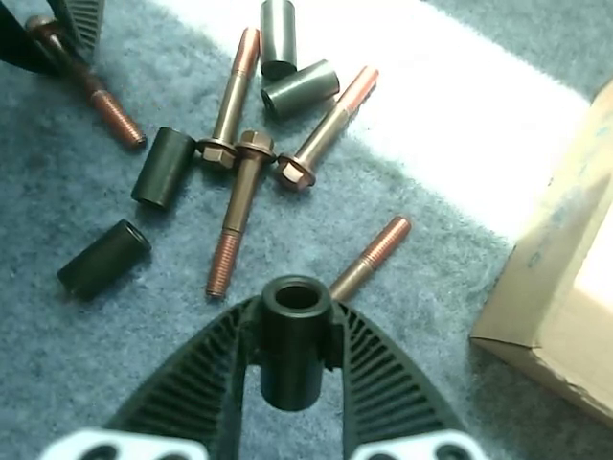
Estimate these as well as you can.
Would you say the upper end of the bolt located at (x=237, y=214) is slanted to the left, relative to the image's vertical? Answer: nope
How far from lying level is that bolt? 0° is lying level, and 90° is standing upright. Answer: 4 degrees
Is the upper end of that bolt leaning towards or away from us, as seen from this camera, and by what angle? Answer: 8 degrees away
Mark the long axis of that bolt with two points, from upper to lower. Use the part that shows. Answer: (x=261, y=132) and (x=213, y=296)
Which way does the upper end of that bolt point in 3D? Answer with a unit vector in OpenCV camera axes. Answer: x=0.25, y=-0.96, z=0.14
